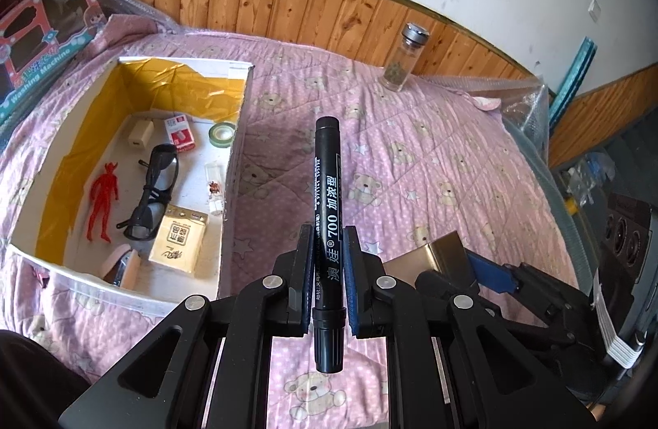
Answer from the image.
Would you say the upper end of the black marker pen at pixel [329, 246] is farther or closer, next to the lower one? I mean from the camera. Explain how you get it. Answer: Ends: upper [327, 116]; lower [330, 373]
Axis, lower to upper (right, down, forward): [-0.01, -0.97, 0.23]
Result: farther
